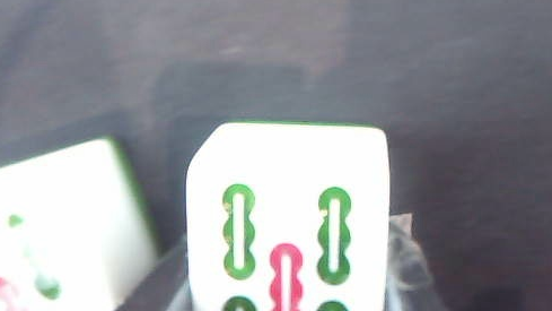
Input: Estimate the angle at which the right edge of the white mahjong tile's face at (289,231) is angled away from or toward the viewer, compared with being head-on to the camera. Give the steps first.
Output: Normal (right, down, forward): (-0.09, 0.32, -0.94)
Result: 4 degrees toward the viewer
